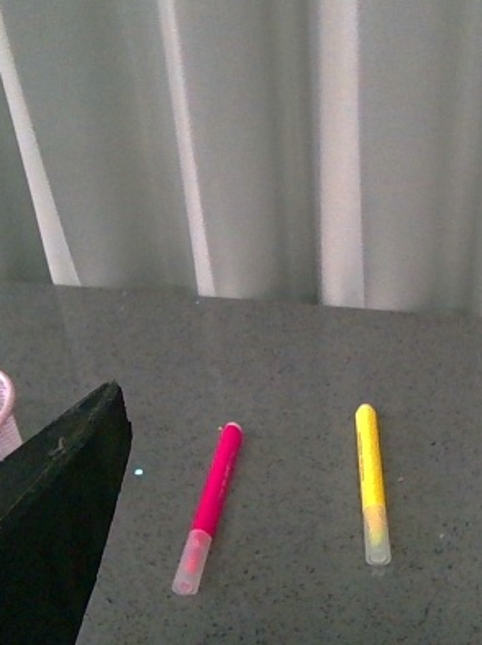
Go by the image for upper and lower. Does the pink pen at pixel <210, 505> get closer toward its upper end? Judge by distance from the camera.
no
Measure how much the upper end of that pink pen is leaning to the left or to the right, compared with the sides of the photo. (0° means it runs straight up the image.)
right by 18°
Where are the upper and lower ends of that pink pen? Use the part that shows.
<236, 423> and <181, 595>
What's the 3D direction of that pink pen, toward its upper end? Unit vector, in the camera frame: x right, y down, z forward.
(0.22, -0.57, 0.79)
